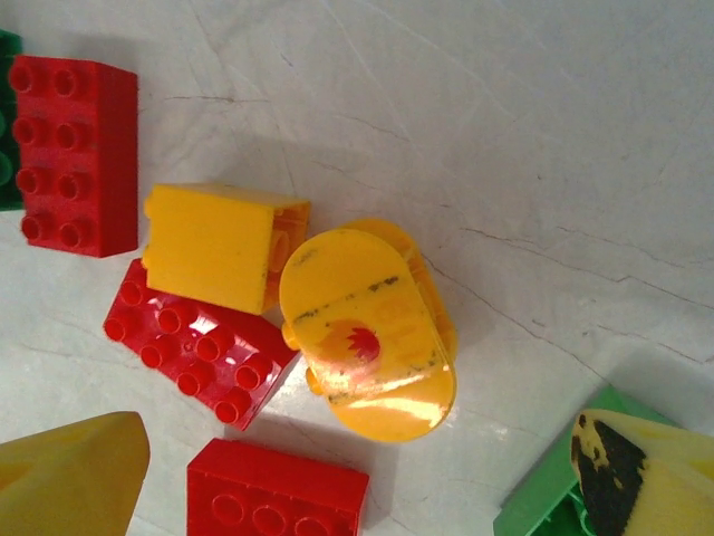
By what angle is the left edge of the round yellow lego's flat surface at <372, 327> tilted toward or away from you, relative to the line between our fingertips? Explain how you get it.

Normal (right, down, forward): x=-0.21, y=0.15, z=-0.97
Line between the fingertips: x=1.00, y=-0.01, z=0.00
Result: 12° away from me.

